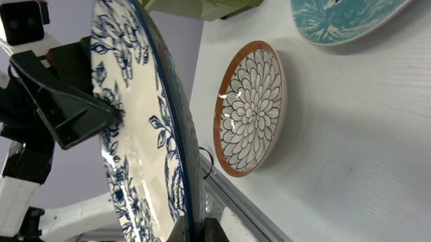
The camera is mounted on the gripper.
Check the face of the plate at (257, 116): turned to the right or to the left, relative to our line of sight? Left.
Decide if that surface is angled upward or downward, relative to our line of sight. Up.
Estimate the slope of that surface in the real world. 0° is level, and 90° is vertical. 1°.
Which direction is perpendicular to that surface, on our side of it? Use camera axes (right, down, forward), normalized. [-0.90, -0.13, -0.41]
